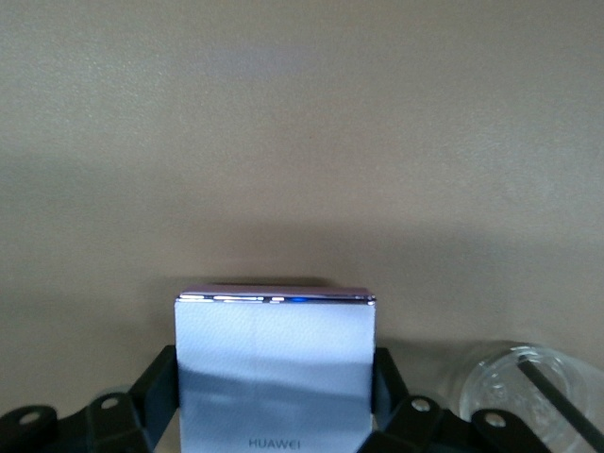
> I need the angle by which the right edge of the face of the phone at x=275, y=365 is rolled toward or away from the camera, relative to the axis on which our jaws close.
1° toward
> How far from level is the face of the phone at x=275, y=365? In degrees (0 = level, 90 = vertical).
6°
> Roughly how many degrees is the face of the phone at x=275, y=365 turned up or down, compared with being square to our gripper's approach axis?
3° up
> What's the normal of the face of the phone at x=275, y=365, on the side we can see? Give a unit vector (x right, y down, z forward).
(-0.01, 0.06, -1.00)
